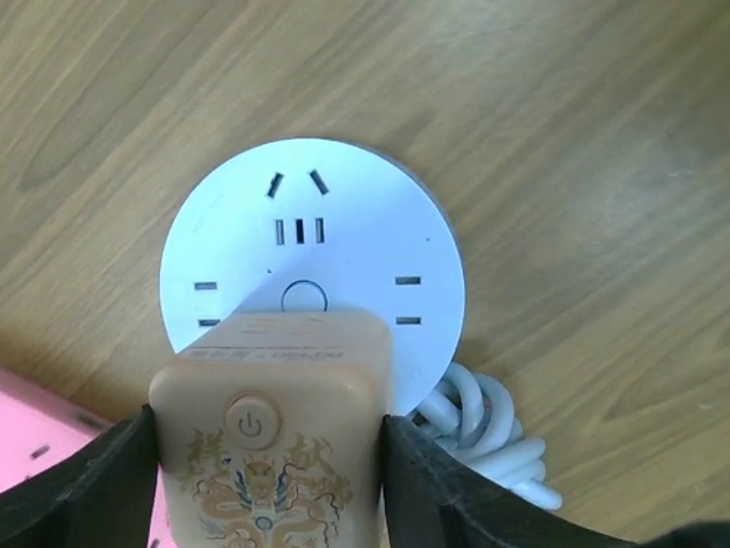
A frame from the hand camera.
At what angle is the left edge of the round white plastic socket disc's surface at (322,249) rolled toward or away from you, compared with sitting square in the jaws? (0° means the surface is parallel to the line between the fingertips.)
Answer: Away from me by 10 degrees
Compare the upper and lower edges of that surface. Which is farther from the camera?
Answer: The lower edge
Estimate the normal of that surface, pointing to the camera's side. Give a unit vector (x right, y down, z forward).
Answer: x=-0.06, y=0.20, z=-0.98
